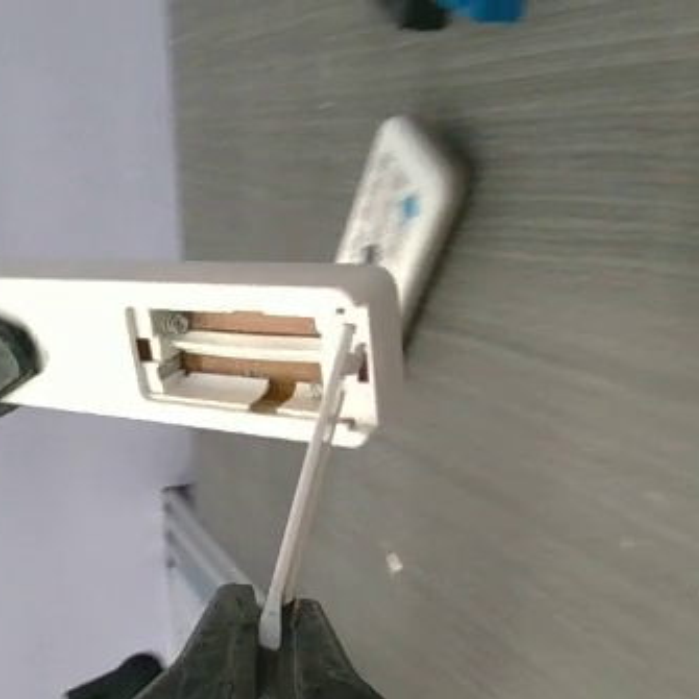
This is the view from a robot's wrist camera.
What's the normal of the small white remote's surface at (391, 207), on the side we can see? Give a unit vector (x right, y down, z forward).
(-0.86, 0.12, -0.50)
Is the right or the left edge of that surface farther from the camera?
left
